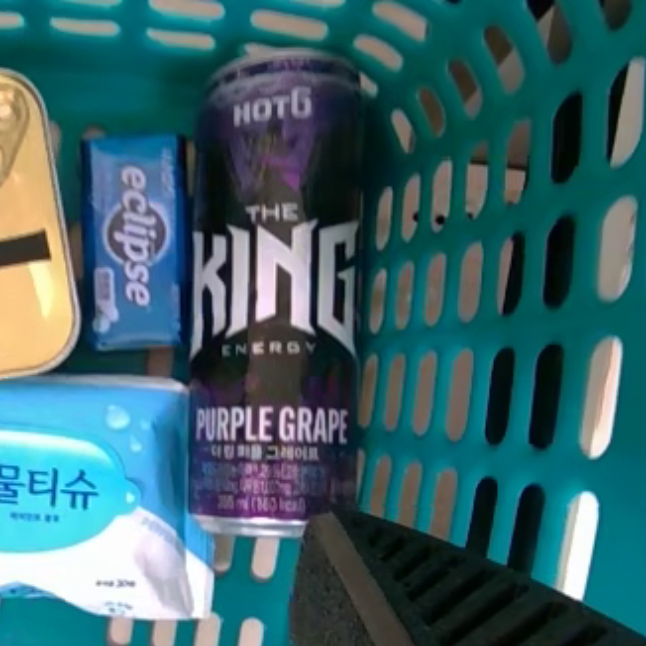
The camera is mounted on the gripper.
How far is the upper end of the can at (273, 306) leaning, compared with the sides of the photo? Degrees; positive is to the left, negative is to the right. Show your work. Ends: upper (273, 51); lower (272, 536)
Result: 0
